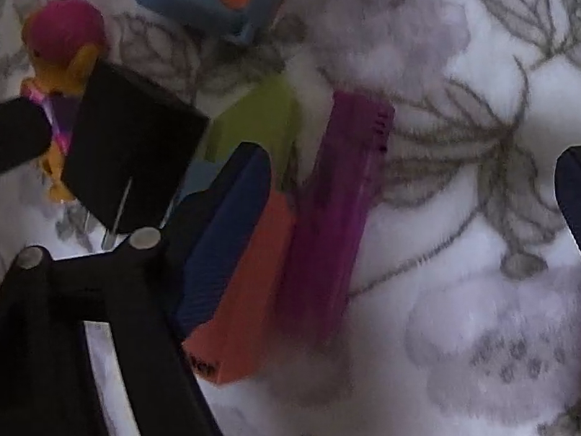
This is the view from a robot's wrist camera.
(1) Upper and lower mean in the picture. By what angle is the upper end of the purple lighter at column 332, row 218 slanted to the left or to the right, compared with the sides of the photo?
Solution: 15° to the right.
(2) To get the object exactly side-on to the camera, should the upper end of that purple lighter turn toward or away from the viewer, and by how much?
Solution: Turn it 9° away from the viewer.
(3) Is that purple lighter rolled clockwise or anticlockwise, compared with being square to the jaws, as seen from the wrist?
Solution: Clockwise.
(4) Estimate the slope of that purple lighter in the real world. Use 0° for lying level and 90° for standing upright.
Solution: 0°.
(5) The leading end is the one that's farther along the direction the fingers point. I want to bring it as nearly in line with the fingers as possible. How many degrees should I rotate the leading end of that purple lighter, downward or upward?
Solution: Turn it 56° downward.
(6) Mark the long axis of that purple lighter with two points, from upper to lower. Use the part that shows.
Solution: column 367, row 96 and column 299, row 339
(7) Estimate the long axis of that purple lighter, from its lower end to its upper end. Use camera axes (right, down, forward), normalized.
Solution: [0.27, -0.95, -0.17]
